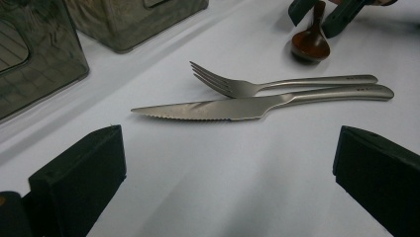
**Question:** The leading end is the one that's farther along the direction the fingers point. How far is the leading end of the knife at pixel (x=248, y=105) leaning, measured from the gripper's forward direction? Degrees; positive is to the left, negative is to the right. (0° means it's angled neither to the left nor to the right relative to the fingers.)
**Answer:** -75

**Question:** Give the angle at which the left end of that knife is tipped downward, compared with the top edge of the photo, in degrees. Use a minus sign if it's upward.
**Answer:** 7

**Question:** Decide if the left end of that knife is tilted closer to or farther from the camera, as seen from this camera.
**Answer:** Closer.

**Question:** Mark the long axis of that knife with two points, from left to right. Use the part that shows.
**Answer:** (x=132, y=119) and (x=393, y=87)

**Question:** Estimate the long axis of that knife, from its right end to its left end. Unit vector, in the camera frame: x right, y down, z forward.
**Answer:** [-0.97, 0.13, -0.22]

